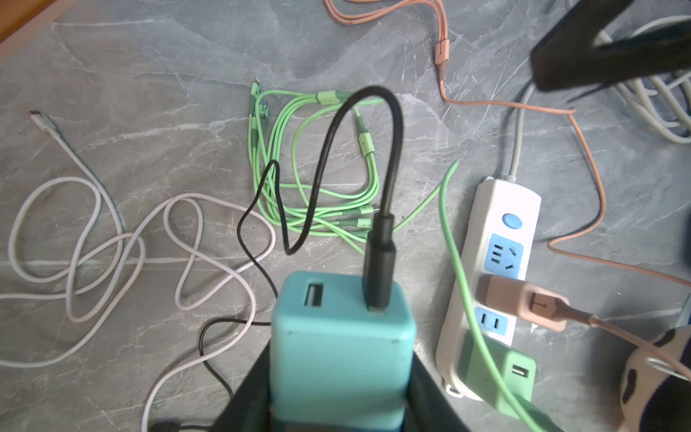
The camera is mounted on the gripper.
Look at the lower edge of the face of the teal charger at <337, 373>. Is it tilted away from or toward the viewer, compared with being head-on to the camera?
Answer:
away from the viewer
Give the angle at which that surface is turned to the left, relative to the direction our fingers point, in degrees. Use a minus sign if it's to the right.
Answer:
0
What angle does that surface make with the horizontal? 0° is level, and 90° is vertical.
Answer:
21 degrees
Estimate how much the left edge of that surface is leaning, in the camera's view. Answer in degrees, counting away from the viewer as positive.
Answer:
-1
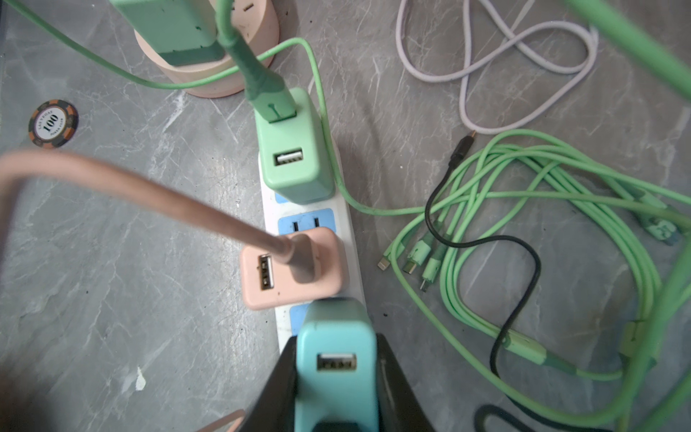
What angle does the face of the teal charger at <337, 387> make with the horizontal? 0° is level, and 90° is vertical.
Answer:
5 degrees
